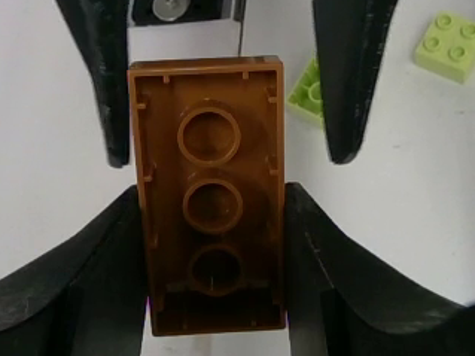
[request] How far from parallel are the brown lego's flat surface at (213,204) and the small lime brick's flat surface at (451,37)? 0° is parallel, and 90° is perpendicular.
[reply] 40°
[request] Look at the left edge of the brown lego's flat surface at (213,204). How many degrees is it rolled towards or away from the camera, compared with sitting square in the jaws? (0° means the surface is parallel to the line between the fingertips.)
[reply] 2° towards
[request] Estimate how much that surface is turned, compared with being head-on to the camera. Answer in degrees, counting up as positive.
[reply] -22
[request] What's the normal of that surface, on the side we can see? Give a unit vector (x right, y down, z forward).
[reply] (0.02, 0.33, -0.94)
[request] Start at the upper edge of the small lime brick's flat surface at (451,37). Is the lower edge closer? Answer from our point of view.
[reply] Yes
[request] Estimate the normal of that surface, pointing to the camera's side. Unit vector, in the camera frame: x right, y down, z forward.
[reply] (-0.28, -0.29, -0.92)
